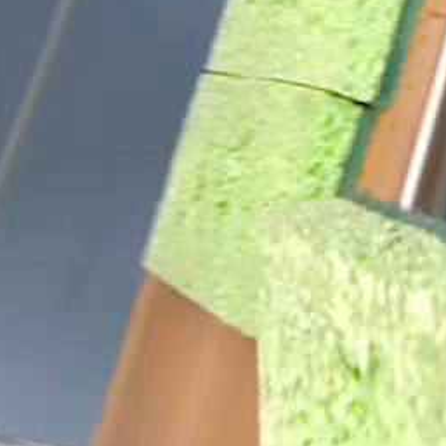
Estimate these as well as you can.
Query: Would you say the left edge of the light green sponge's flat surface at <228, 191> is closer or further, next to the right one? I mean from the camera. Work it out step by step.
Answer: Normal (right, down, forward): x=-0.90, y=-0.23, z=-0.36
Result: further
